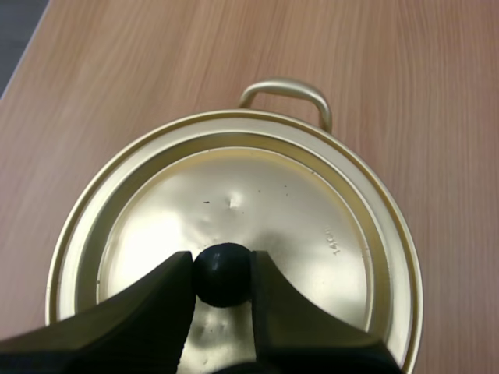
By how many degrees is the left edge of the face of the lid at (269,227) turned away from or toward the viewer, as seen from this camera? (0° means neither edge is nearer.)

1° away from the viewer.

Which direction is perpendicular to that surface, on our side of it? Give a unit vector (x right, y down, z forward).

[-0.08, -0.22, -0.97]

